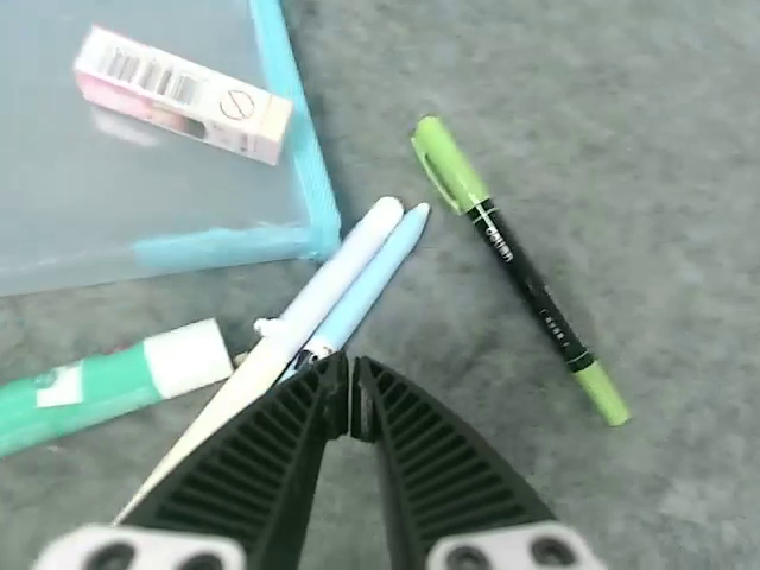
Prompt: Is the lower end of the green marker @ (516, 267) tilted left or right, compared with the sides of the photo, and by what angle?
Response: right by 34 degrees

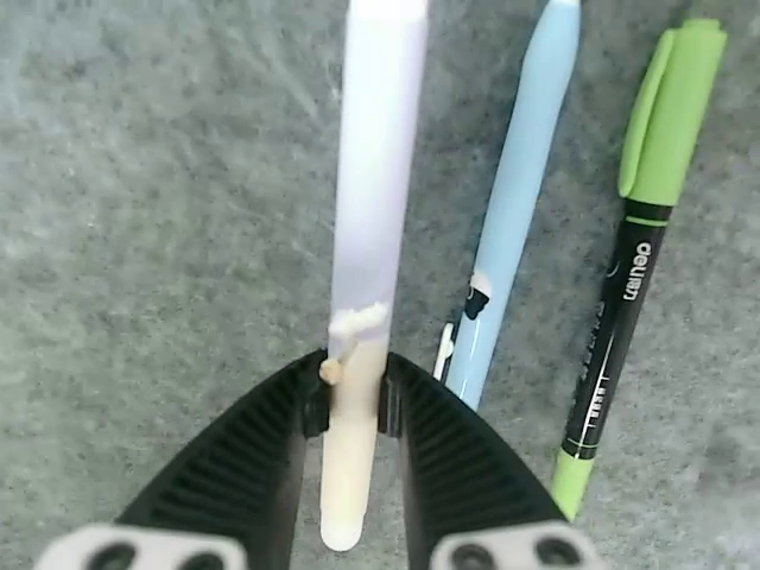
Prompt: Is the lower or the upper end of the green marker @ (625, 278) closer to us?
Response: upper

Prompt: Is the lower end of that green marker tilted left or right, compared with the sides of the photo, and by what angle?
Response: left by 15 degrees

